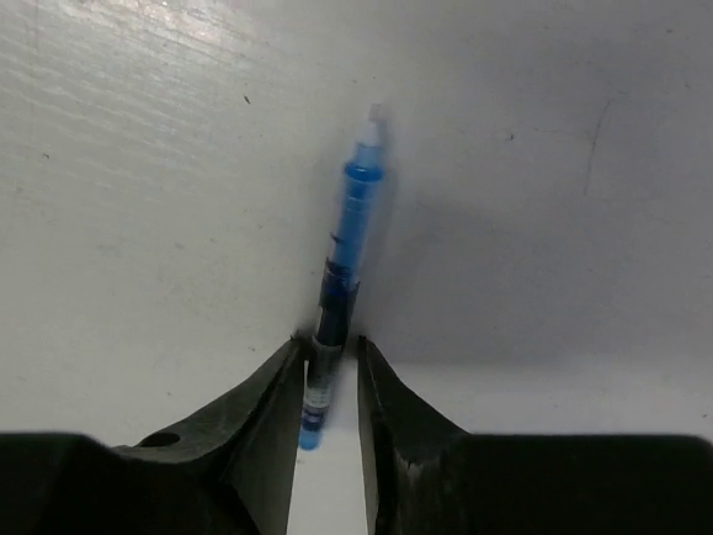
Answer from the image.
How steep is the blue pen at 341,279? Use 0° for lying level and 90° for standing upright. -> 1°
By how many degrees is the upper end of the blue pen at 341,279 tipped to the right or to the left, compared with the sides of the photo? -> 11° right
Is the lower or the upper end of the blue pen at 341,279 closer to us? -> Upper
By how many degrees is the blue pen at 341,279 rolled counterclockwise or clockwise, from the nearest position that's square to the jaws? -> 10° CW
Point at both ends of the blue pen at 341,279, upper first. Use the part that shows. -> 375,105 and 308,449
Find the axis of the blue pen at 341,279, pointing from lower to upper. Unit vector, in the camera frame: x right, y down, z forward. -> (0.17, -0.78, -0.60)
